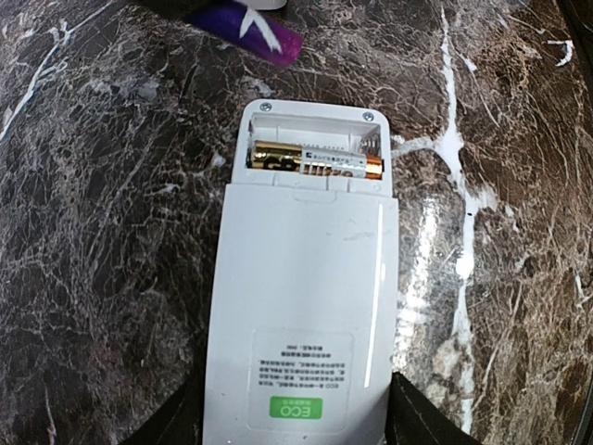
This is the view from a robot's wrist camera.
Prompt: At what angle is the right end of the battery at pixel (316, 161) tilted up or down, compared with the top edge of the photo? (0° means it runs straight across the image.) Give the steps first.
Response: Ends: right (383, 170); left (250, 153)
Result: 7 deg down

